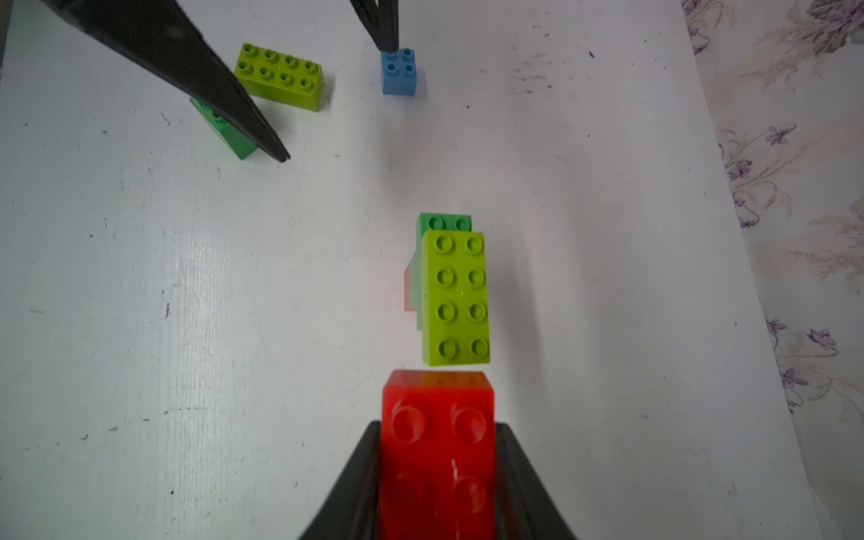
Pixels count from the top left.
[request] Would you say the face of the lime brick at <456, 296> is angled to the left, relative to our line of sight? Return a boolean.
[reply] false
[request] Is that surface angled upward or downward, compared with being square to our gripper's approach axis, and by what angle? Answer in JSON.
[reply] {"direction": "up", "degrees": 38}
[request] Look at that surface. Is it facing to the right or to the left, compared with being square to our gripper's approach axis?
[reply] right
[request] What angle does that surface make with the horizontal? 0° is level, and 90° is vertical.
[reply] 1°
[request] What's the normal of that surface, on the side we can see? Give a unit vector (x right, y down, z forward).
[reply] [0.19, -0.18, -0.96]
